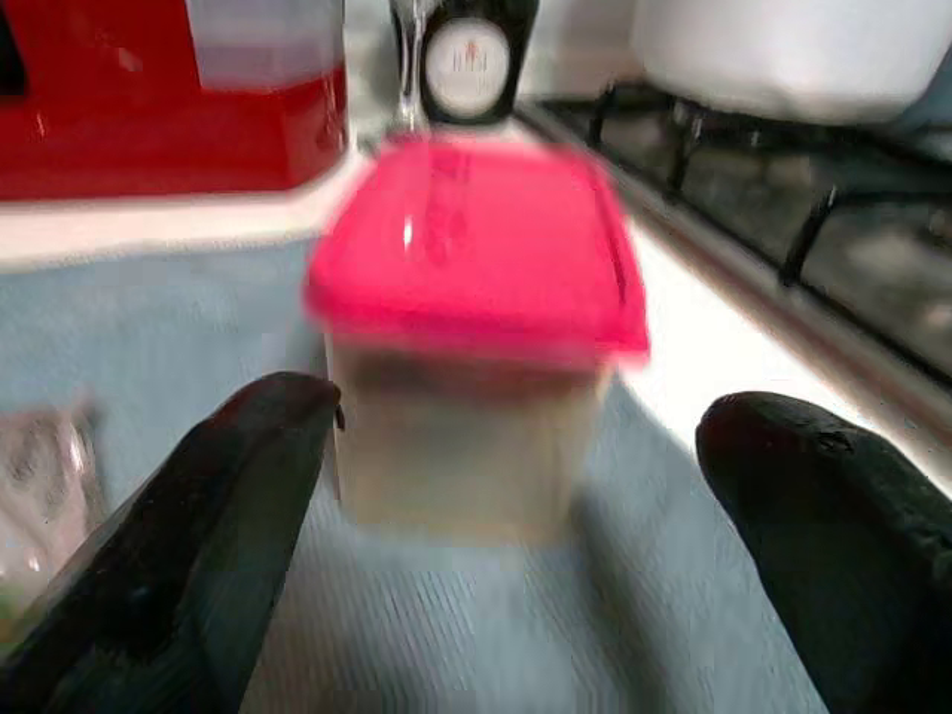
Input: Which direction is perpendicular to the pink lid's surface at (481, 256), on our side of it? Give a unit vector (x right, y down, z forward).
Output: [0.11, -0.79, -0.60]
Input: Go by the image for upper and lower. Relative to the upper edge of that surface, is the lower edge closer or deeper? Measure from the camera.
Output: Closer.
